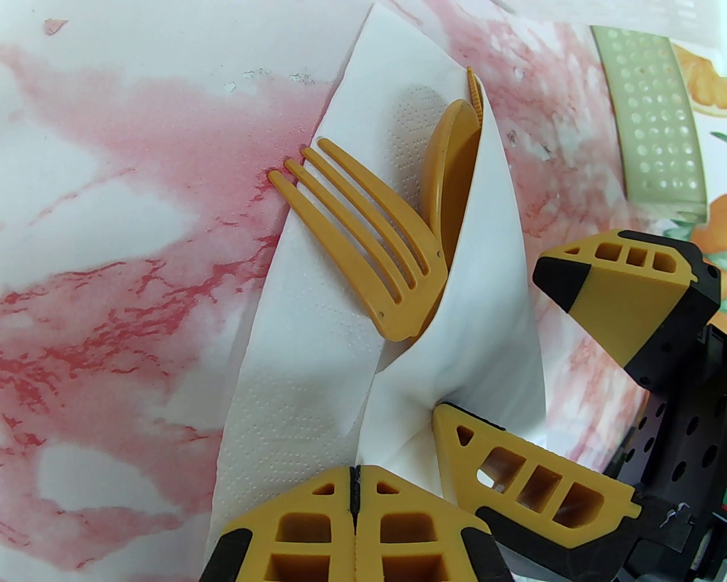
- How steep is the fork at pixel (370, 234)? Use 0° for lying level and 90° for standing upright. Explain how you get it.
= Ends: upper (302, 148); lower (435, 323)
Axis, lower to upper (right, down, forward): (-0.60, -0.78, -0.18)
Up: (0.62, 0.07, -0.78)
Result: 17°
